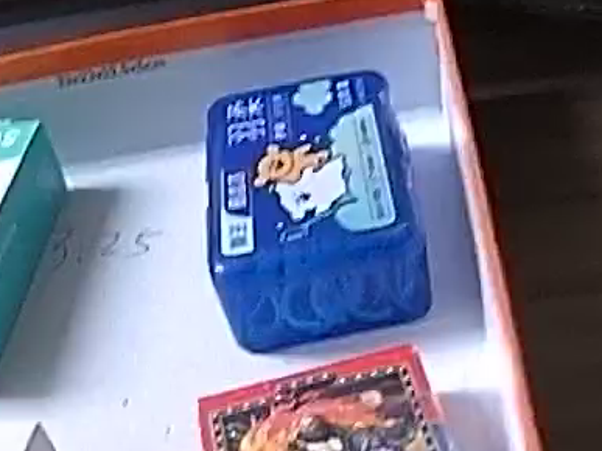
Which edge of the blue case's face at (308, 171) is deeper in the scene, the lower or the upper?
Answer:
upper
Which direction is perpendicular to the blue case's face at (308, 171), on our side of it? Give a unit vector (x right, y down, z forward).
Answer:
x=-0.19, y=-0.76, z=-0.63
